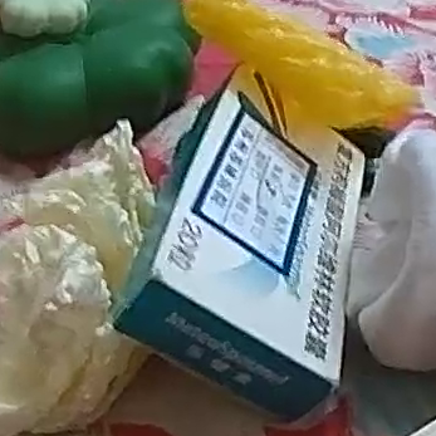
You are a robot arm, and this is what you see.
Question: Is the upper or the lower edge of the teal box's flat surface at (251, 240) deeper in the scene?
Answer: upper

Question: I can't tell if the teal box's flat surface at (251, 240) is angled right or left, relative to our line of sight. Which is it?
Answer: right

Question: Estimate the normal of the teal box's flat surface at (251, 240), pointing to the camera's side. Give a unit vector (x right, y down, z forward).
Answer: [0.53, -0.58, -0.61]

